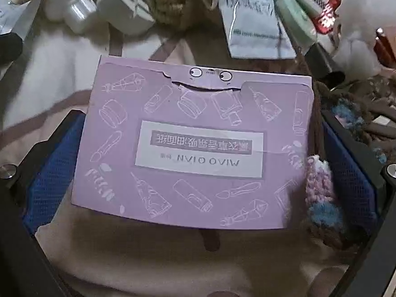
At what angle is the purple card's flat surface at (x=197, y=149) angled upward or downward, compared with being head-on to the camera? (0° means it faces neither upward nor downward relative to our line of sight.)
Up by 7°
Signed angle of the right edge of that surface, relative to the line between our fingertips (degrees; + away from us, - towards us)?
2
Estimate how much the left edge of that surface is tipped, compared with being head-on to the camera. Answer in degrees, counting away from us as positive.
-2
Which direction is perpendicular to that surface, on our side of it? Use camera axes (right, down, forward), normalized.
(0.03, -0.12, -0.99)
